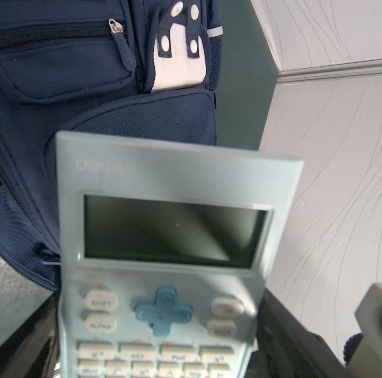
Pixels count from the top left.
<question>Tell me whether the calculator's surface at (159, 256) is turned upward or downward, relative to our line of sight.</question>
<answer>Down.</answer>
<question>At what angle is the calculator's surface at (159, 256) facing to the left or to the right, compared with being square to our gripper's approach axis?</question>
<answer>Right by 1 degree.</answer>
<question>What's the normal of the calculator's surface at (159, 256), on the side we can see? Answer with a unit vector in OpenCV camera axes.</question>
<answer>(0.20, 0.27, -0.94)</answer>
